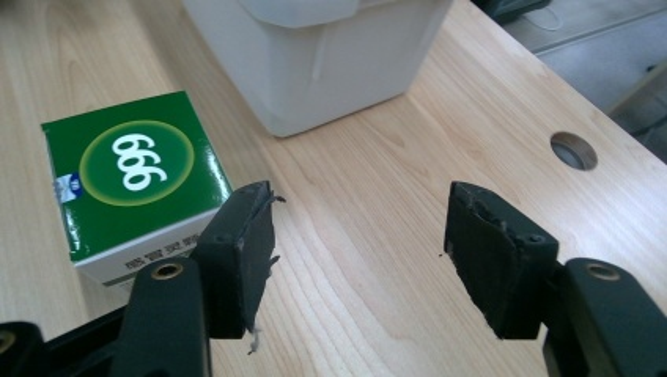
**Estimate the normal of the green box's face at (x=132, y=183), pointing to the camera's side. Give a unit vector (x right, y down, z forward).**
x=0.14, y=-0.49, z=-0.86

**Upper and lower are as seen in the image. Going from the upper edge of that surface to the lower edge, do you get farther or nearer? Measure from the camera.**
Nearer.

